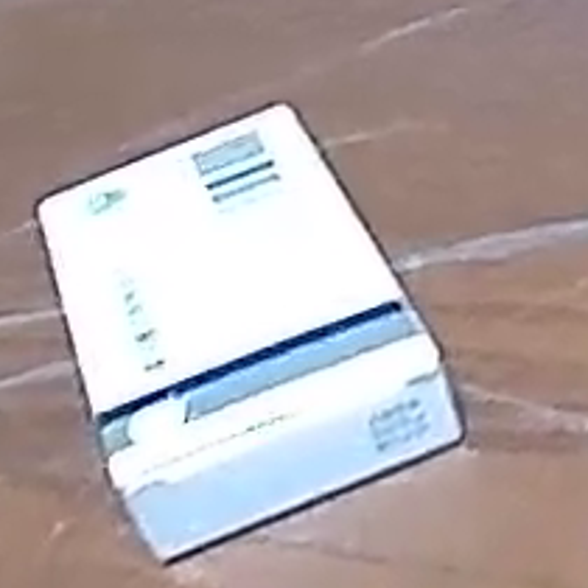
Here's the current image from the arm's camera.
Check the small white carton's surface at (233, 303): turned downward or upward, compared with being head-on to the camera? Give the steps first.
Normal (right, down, forward): x=-0.28, y=-0.80, z=-0.54
Result: up
